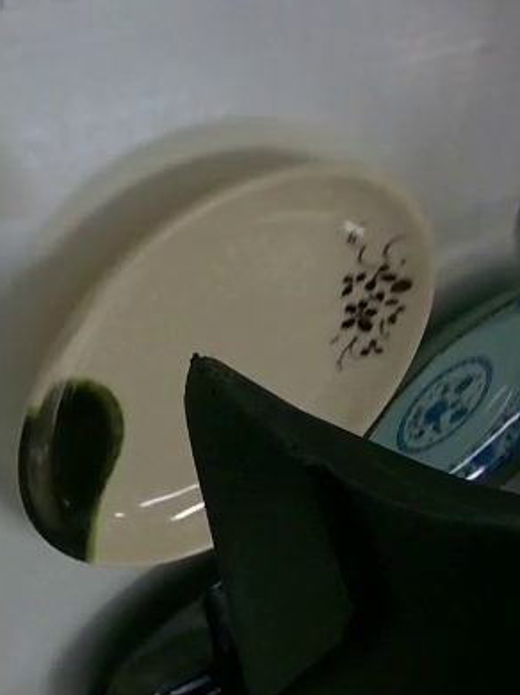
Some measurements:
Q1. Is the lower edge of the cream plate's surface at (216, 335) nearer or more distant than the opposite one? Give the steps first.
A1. Normal (right, down, forward): [0.60, 0.55, -0.57]
Result: more distant

